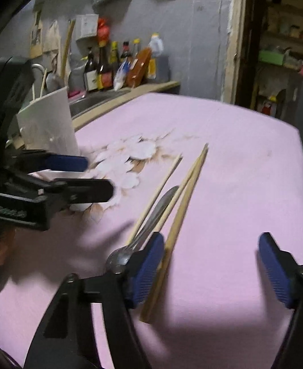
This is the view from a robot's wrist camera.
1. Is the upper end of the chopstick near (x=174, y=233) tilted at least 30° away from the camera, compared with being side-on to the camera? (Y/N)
Y
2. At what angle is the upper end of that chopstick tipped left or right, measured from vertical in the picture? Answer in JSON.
{"direction": "right", "degrees": 19}
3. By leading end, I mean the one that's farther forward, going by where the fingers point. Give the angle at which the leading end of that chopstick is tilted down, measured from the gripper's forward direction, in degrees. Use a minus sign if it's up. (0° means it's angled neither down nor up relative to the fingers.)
-29
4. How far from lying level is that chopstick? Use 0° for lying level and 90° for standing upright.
1°
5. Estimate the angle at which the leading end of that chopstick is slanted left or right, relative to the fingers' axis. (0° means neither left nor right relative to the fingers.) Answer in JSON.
{"direction": "right", "degrees": 11}
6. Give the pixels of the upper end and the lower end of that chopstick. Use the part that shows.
(x=206, y=143) and (x=146, y=322)
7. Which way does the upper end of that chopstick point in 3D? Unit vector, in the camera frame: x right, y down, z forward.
(0.39, -0.66, 0.64)
